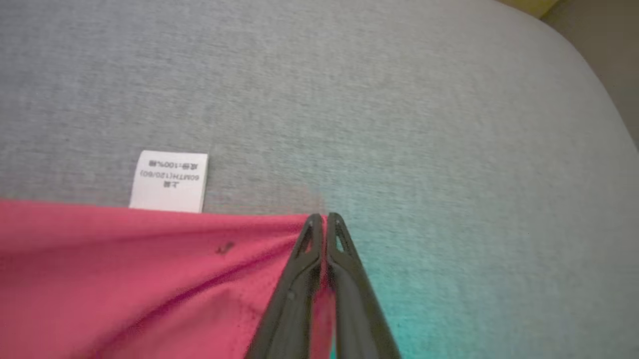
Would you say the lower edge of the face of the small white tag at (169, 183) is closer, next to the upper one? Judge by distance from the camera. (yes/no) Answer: yes
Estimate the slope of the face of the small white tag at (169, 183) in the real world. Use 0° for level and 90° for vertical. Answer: 4°
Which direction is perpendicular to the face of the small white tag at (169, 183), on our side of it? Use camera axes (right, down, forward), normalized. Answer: [0.16, -0.40, -0.90]
